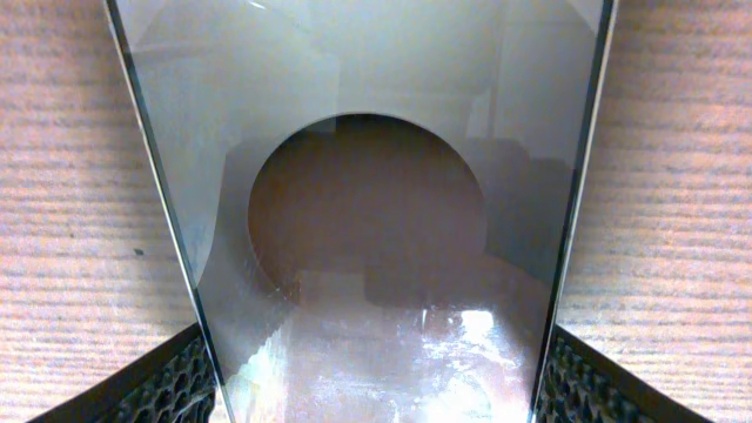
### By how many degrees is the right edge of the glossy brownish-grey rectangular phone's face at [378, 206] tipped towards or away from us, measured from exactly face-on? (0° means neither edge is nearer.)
1 degree towards us.

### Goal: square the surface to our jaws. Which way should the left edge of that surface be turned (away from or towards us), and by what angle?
0 degrees.

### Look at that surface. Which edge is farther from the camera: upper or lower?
The lower edge.

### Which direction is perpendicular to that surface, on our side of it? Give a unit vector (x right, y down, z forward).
[-0.02, 0.38, -0.93]

